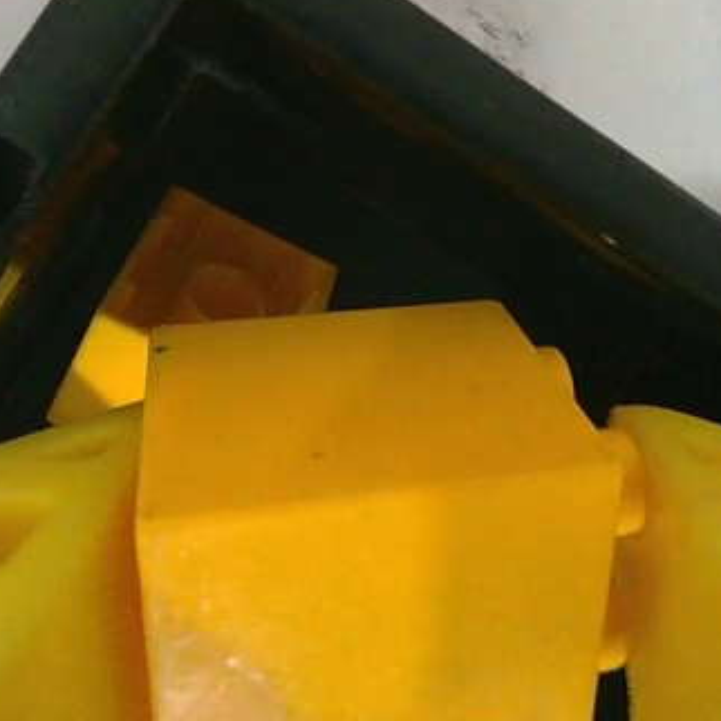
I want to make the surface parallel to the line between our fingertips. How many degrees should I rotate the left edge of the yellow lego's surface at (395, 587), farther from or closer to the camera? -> Turn it 14 degrees farther from the camera
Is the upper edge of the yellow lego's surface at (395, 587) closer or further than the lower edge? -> Closer
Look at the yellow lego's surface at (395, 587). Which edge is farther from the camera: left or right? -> Right
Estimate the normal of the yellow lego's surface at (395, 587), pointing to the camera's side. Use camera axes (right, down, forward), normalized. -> [0.19, 0.44, -0.88]
